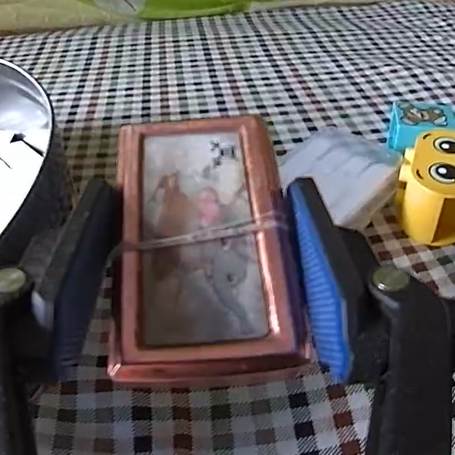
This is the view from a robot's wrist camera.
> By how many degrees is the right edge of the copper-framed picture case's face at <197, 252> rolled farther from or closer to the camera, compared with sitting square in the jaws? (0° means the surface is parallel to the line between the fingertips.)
1° closer
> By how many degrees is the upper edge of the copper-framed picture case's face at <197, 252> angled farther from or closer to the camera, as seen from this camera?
25° farther
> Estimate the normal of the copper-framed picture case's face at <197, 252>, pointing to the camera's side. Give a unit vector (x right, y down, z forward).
x=0.04, y=-0.47, z=-0.88
